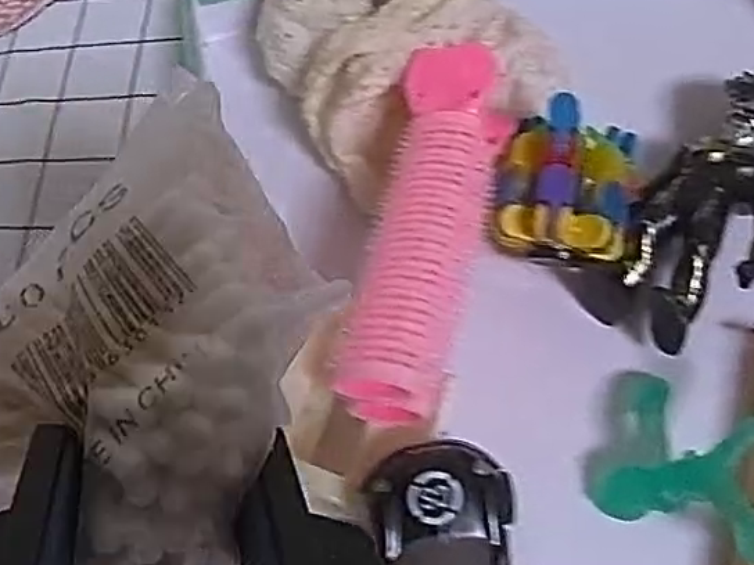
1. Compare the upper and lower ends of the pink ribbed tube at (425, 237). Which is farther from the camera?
upper
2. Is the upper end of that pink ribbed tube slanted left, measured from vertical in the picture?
no
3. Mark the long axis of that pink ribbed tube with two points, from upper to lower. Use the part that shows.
(472, 38) and (367, 434)
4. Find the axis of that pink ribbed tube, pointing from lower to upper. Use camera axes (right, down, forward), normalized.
(0.25, -0.82, 0.51)
